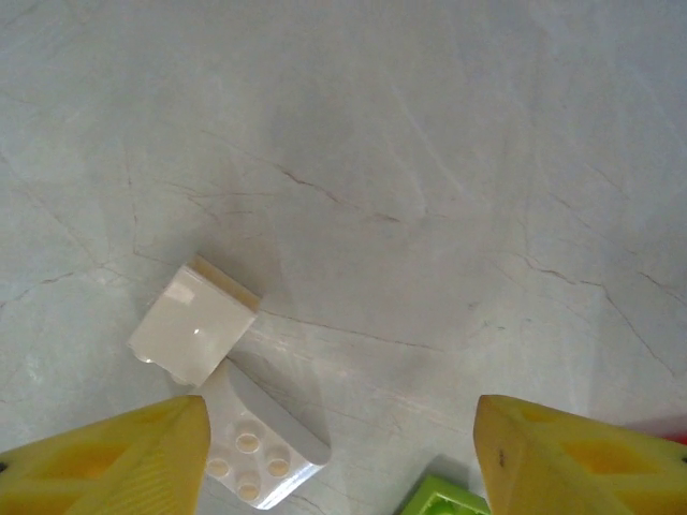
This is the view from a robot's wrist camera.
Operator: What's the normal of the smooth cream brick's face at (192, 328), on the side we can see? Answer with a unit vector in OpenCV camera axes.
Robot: [0.08, 0.28, -0.96]
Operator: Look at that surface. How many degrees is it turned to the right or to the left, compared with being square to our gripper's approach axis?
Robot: 4° to the right
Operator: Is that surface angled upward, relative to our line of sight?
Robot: no
